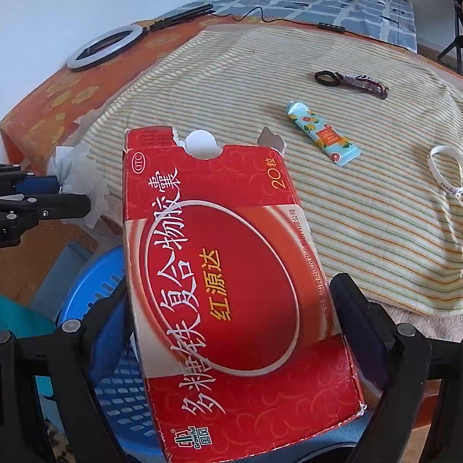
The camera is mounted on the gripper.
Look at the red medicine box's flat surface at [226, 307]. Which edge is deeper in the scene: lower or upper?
Upper
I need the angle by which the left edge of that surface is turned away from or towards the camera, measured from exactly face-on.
Towards by 7°
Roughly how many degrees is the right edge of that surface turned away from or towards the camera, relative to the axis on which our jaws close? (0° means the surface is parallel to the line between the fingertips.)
Away by 9°
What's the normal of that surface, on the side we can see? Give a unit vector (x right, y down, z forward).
(0.14, -0.44, -0.88)
